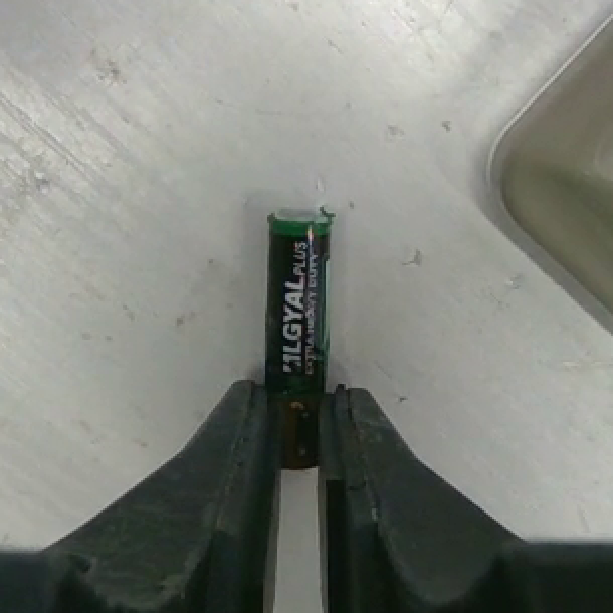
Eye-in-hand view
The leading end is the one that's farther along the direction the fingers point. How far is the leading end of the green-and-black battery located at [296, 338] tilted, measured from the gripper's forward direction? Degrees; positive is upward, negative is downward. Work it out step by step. Ends: upper [295, 209]; lower [298, 469]
Axis, lower to upper (right, down, forward): x=-0.01, y=-0.97, z=-0.22
Fingers: x=0.00, y=-0.78, z=0.63
Result: 52
